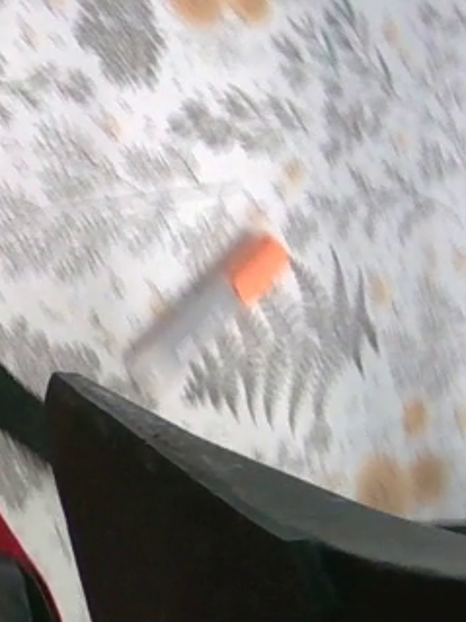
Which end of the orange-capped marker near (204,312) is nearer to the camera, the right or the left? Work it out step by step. Ends: left (133,379); right (279,241)
Axis, right to left (right, down, forward): x=-0.56, y=0.60, z=-0.57
Result: Left.
